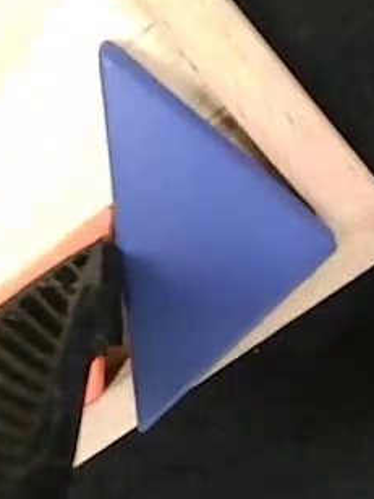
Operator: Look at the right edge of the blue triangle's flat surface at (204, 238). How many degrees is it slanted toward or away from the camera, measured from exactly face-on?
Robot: 3 degrees away
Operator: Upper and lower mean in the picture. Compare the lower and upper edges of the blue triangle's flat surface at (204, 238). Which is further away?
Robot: lower
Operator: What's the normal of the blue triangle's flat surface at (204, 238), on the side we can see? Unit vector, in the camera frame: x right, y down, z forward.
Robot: [0.02, 0.40, -0.92]
